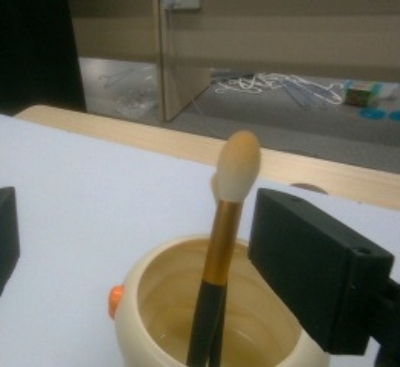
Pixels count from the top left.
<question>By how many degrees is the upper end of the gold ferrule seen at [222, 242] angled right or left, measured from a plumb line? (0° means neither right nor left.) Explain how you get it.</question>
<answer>Ends: upper [231, 200]; lower [213, 284]
Axis, lower to upper (right, down, forward): [0.18, -0.98, -0.11]
Up: [0.03, -0.79, -0.62]
Result: 6 deg right</answer>
